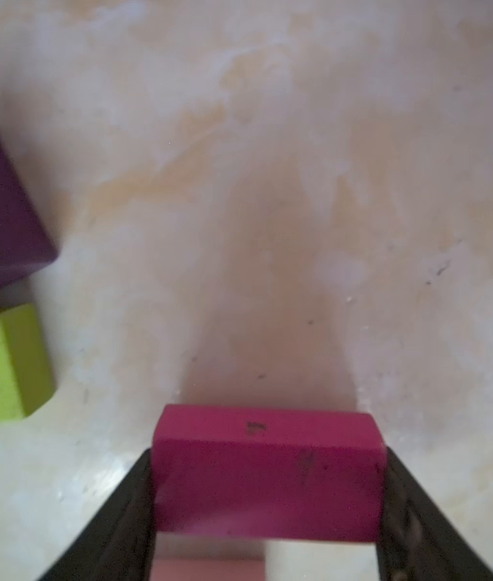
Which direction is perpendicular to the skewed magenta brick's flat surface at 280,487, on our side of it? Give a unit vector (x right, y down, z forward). [-0.03, 0.15, -0.99]
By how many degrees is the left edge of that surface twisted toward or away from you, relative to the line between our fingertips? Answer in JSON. {"direction": "none", "degrees": 0}
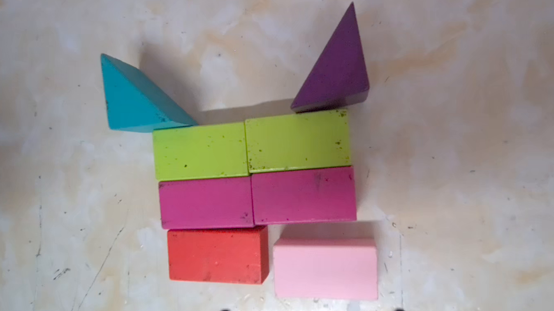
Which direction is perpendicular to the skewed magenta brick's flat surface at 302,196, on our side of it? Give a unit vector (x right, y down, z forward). [-0.25, 0.00, -0.97]
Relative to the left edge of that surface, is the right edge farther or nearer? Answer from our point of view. nearer
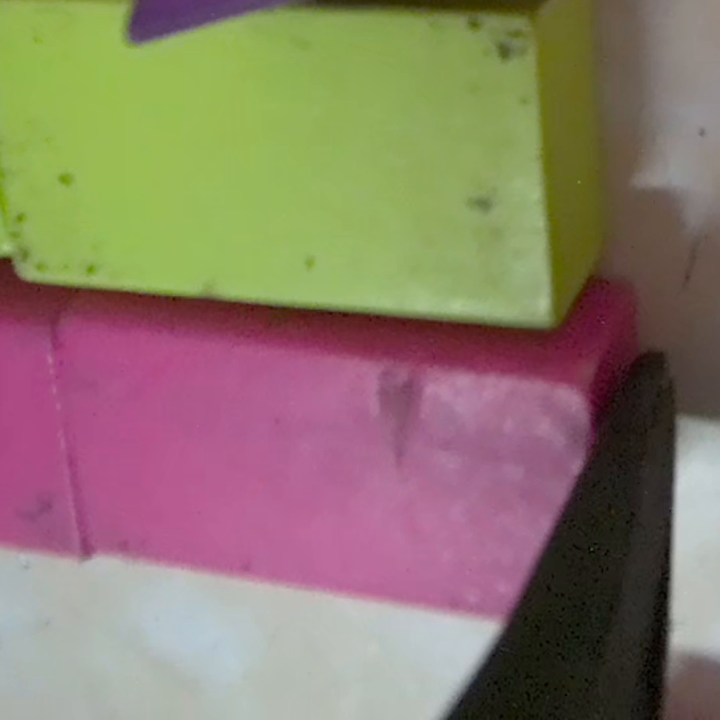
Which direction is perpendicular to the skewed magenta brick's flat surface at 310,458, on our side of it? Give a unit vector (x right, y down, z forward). [-0.49, 0.54, -0.69]
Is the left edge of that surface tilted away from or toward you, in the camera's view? away
